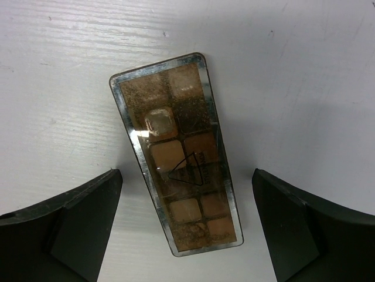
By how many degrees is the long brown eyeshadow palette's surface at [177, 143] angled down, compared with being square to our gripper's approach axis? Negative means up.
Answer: -27
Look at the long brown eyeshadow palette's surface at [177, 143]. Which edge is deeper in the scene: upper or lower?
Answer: the lower edge
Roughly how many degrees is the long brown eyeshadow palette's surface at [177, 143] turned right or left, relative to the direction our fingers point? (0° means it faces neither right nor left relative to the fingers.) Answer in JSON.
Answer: {"direction": "none", "degrees": 0}
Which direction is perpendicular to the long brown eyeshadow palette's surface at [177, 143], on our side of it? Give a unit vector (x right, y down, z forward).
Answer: x=0.00, y=0.38, z=-0.92
